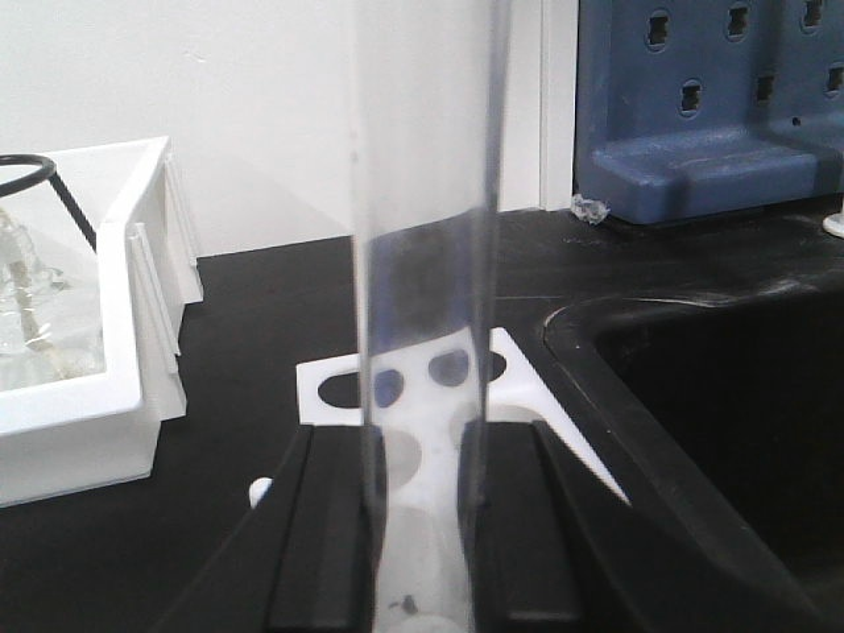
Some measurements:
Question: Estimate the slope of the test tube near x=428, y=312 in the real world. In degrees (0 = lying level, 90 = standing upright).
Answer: 78 deg.

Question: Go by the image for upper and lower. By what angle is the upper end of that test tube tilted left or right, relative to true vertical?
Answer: 7 deg right.

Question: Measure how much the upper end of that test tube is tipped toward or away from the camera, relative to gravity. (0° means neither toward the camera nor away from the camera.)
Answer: 10 deg away from the camera.

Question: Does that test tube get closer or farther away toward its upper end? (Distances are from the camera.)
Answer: Closer.

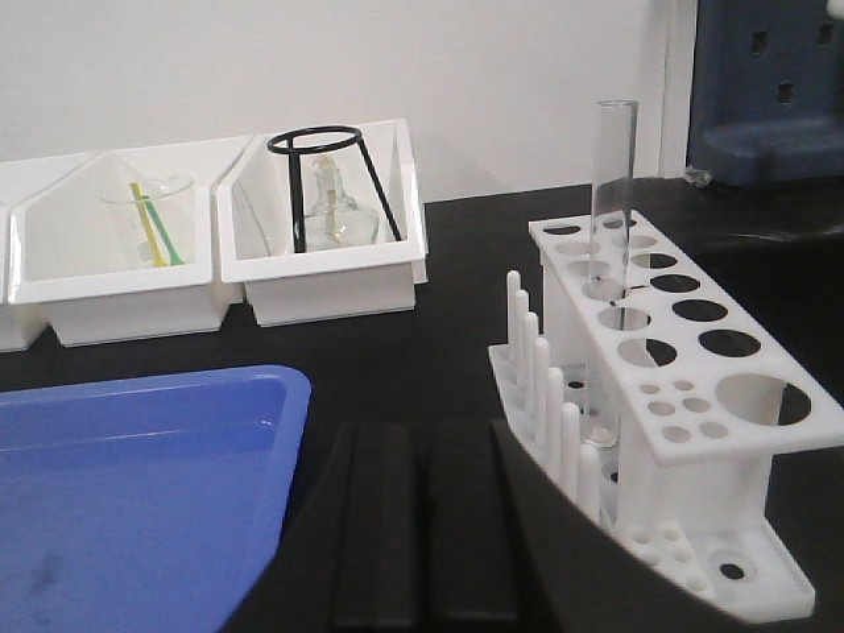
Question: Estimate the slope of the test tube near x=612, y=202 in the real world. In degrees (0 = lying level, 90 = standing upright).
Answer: 87 deg.

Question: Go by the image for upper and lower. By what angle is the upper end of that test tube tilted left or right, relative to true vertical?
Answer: 2 deg right.

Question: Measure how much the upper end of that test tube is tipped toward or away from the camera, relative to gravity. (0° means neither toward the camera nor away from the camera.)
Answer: 1 deg toward the camera.

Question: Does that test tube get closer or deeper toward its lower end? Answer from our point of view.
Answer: Deeper.

